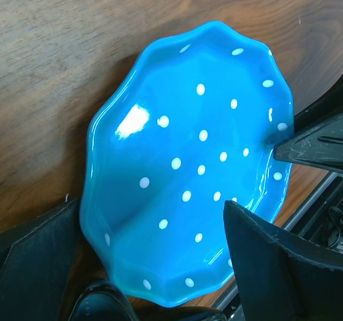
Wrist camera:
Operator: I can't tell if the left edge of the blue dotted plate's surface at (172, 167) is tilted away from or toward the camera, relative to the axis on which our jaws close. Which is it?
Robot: Toward.
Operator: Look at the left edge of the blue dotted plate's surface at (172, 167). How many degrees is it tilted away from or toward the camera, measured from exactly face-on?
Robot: 38° toward.
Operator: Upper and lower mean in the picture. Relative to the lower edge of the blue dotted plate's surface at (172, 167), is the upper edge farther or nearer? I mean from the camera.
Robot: Nearer.
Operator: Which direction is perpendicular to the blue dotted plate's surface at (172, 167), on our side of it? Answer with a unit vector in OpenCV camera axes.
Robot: [0.60, 0.21, -0.77]
